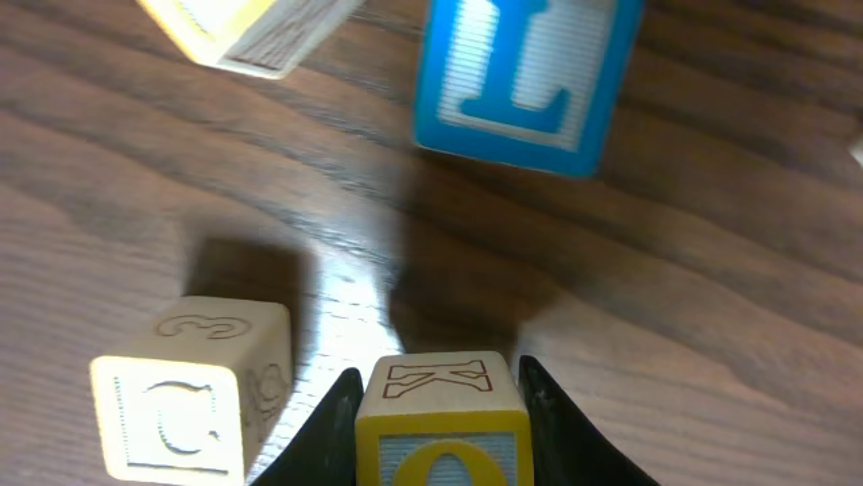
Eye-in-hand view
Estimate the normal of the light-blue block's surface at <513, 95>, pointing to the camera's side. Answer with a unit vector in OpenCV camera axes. (-0.05, 0.35, -0.93)
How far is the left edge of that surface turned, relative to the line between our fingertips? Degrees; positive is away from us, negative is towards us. 3
